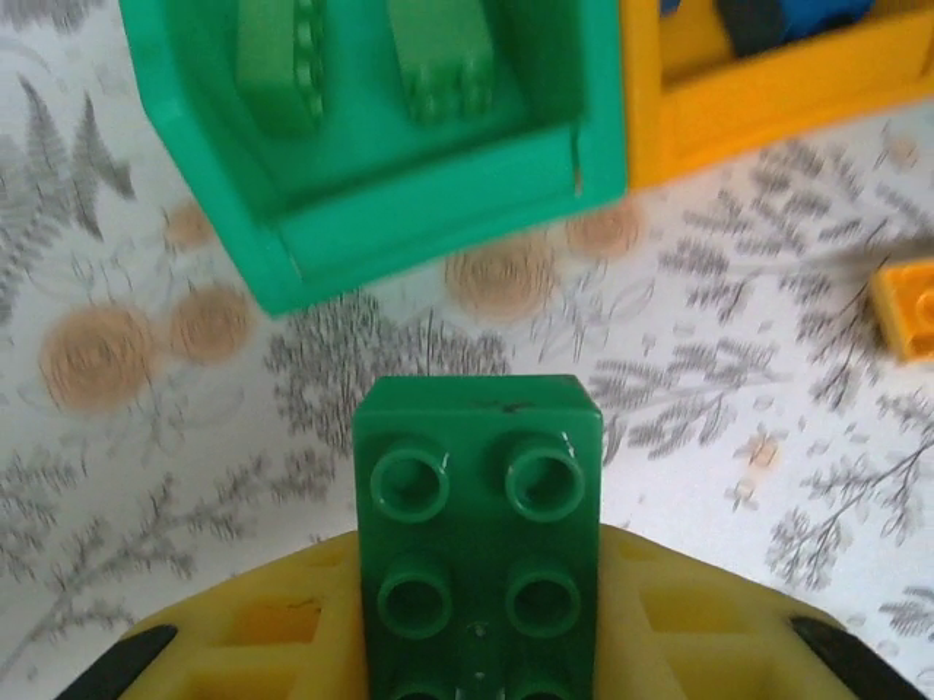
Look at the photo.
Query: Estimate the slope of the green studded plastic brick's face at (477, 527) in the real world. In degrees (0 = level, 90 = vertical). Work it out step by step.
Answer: Normal (right, down, forward): (-0.04, 0.15, -0.99)
Up: (-0.02, -0.20, -0.98)
Result: 20 deg
